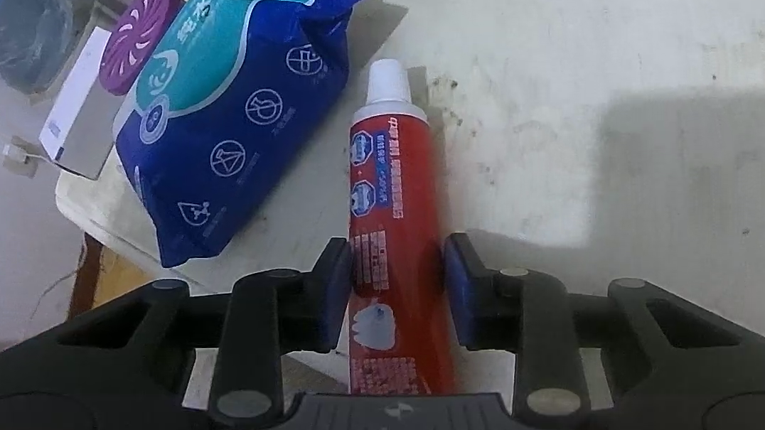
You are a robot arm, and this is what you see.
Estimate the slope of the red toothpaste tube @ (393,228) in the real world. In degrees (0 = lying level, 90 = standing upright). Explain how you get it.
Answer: Ends: lower (403,396); upper (385,59)
Axis, upper to lower (right, down, forward): [0.04, 0.94, -0.34]
Up: [-0.55, -0.25, -0.80]
Result: 1 deg
